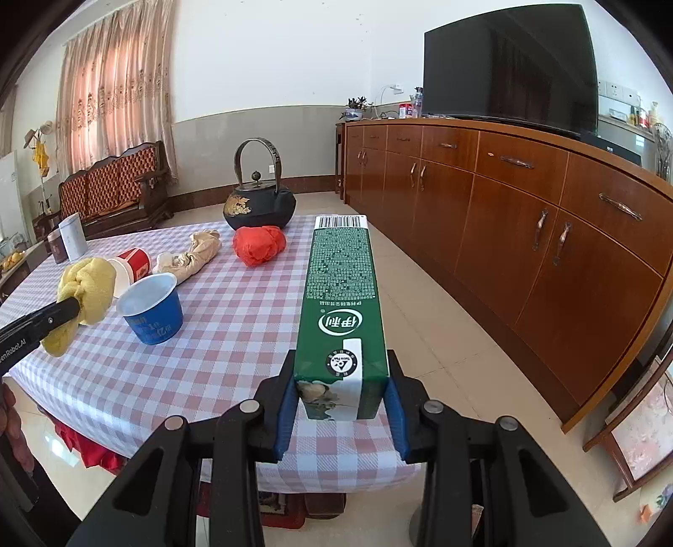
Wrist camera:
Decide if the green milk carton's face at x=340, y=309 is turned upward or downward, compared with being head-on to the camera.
up
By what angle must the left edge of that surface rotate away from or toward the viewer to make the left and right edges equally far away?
turn it toward the viewer by 3 deg
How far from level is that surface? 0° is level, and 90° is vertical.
11 deg
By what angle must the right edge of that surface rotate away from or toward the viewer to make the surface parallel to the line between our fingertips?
turn it away from the viewer by 3 deg
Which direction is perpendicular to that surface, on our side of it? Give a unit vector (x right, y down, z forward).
x=-0.05, y=-0.76, z=-0.65
